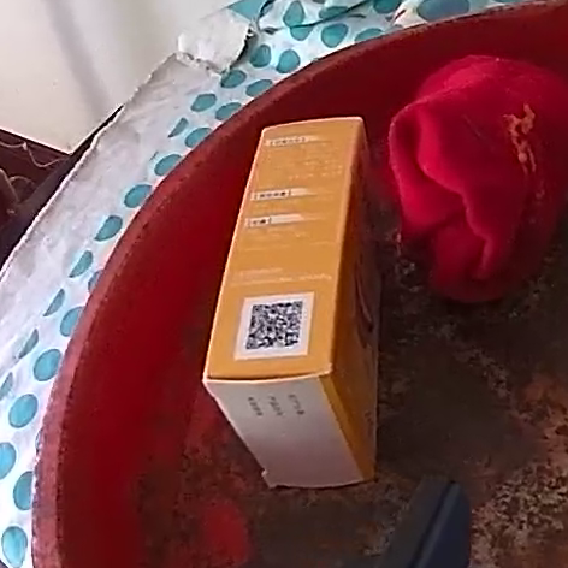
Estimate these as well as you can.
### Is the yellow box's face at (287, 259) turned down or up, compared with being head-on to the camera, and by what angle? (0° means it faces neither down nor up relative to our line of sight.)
Up by 44°

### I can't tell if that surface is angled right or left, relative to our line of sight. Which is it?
Left

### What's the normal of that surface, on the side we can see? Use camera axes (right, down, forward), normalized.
(-0.28, -0.64, -0.72)

